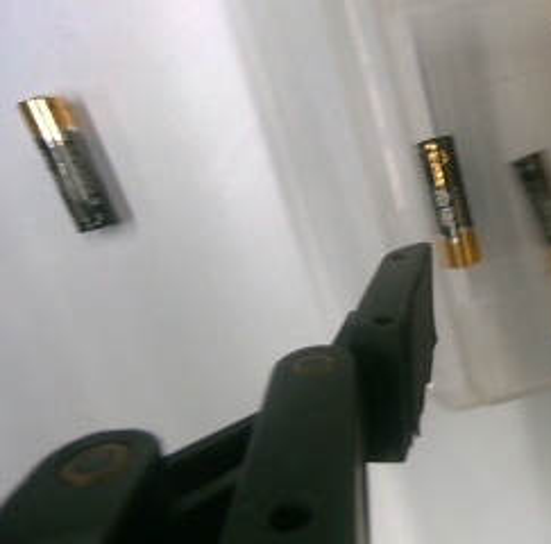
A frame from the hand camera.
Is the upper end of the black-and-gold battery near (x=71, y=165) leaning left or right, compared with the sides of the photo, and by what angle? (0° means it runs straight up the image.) Left by 24 degrees.
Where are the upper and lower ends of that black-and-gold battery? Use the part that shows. (x=40, y=96) and (x=98, y=228)
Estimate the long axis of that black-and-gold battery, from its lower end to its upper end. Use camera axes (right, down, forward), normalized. (-0.31, -0.94, -0.12)
